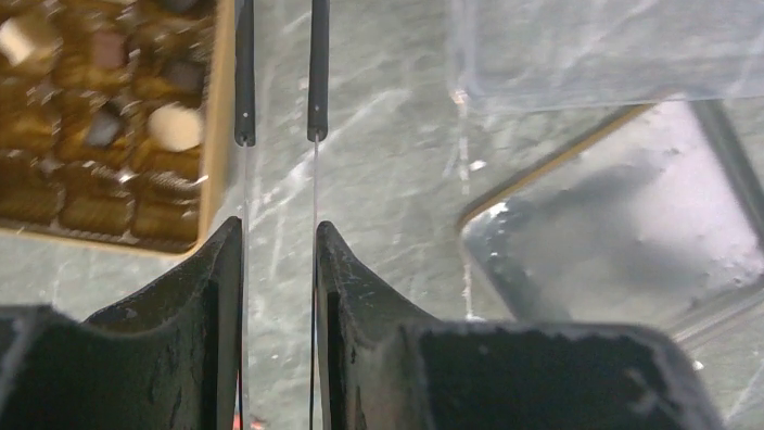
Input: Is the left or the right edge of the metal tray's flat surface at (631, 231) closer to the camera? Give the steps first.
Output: Normal (right, down, forward): (0.14, 0.37, -0.92)
Result: left
